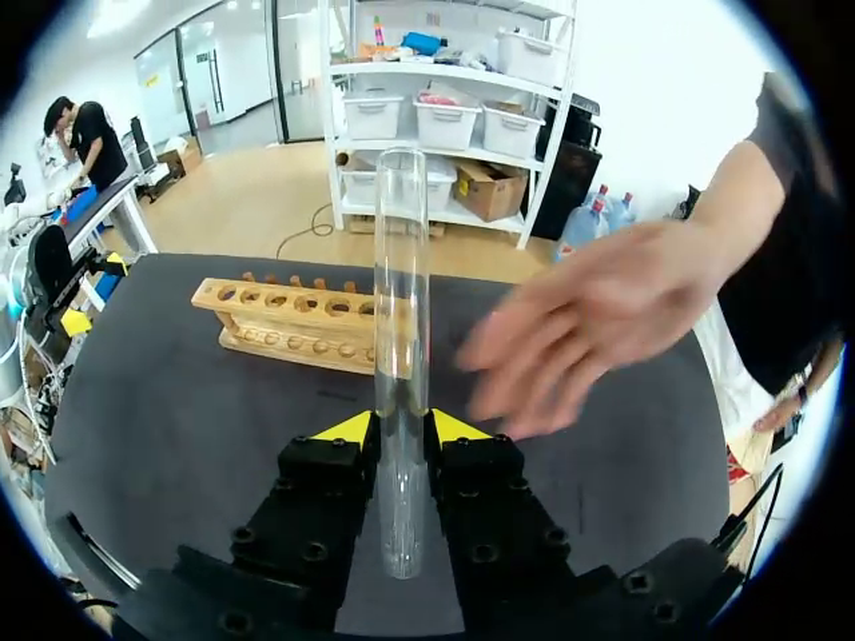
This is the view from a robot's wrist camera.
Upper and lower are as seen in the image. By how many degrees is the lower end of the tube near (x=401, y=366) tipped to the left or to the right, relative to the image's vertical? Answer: 0°
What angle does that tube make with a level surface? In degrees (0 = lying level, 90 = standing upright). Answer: 30°
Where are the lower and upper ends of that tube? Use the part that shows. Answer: (x=404, y=578) and (x=402, y=148)
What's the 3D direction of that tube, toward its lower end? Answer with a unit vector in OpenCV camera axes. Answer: (0.01, 0.99, -0.11)
